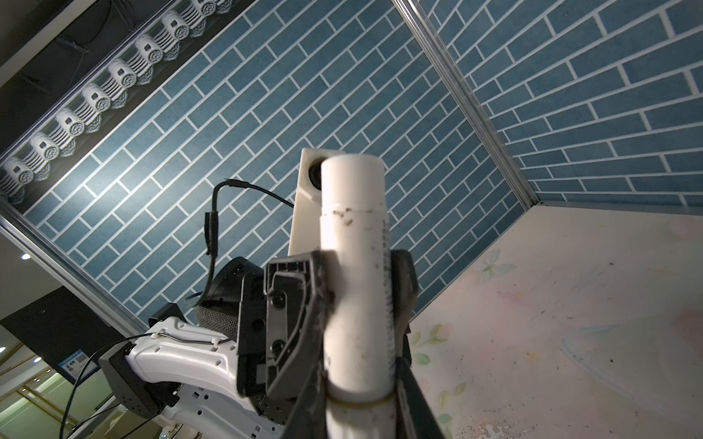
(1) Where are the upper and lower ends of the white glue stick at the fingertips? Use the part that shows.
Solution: [356, 154] and [365, 438]
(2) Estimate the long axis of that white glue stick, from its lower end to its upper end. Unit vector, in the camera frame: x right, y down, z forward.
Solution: x=-0.03, y=-0.99, z=0.13
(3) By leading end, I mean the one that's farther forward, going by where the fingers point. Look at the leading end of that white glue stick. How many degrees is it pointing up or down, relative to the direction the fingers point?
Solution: 58° up
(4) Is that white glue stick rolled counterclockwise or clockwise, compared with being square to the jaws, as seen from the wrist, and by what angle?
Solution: 2° counterclockwise
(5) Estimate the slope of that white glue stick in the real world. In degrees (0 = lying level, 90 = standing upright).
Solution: 48°
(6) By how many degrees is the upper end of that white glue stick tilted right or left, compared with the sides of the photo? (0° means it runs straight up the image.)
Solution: 2° left
